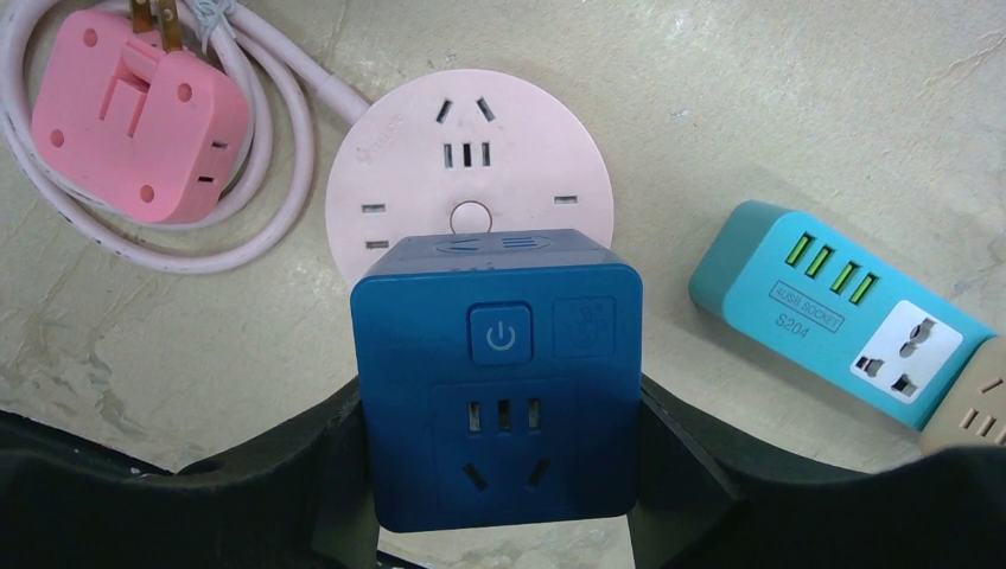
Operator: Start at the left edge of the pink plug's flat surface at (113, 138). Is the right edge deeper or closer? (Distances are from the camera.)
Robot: closer
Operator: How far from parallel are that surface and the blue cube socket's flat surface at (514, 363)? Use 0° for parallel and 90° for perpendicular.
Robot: 16°
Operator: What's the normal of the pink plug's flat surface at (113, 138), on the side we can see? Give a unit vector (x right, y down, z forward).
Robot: [-0.20, 0.09, -0.98]
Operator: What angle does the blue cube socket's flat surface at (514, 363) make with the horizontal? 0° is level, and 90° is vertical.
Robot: 4°
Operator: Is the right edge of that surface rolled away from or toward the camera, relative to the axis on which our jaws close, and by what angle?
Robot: 5° away
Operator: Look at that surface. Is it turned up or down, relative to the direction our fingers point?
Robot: up
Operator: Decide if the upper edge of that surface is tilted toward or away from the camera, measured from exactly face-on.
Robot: toward
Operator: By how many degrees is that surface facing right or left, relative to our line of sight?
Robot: 5° right
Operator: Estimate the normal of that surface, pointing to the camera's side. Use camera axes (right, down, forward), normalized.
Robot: [0.07, 0.18, -0.98]
